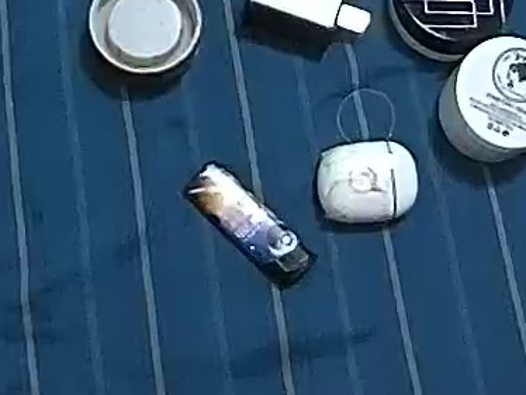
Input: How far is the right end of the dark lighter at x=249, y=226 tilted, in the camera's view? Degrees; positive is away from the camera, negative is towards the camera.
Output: -2
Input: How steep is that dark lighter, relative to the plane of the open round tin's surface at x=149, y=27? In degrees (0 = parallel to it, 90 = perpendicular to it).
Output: 2 degrees
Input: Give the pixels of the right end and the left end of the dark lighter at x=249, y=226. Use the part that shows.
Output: x=302, y=277 and x=196, y=174
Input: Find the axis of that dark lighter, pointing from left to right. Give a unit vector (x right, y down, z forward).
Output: x=0.71, y=0.71, z=-0.04
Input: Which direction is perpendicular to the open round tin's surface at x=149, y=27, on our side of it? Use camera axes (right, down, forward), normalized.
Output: x=0.14, y=-0.15, z=-0.98
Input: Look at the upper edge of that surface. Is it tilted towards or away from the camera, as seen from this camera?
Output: Away from the camera
